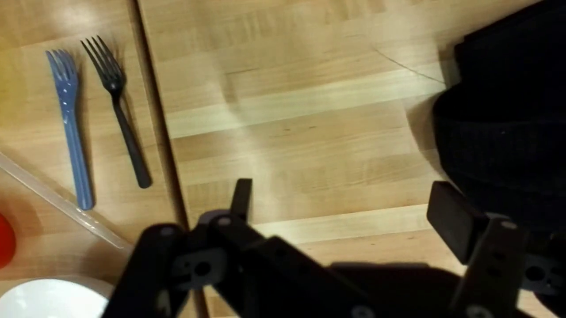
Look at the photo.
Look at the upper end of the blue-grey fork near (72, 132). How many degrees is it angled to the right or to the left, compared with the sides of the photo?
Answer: to the left by 10°
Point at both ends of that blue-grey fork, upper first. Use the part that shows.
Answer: (58, 49) and (85, 210)
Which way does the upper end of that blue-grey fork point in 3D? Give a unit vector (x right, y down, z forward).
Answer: [-0.04, -0.98, -0.19]
